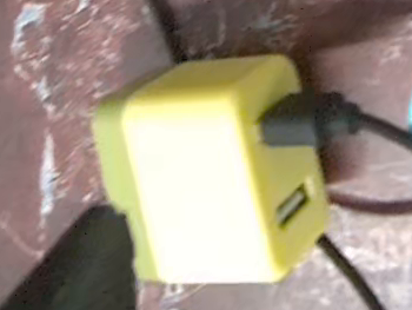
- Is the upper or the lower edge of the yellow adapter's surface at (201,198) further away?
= lower
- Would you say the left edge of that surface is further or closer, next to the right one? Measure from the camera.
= further
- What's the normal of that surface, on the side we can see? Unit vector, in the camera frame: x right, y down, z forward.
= x=-0.50, y=0.43, z=-0.75
